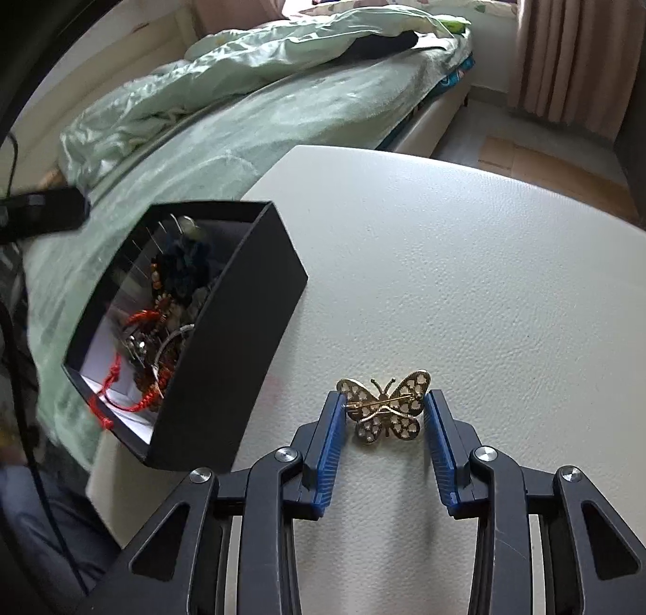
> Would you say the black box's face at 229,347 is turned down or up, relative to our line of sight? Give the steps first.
Normal (right, down, forward): [0.90, 0.21, -0.39]
Result: Down.
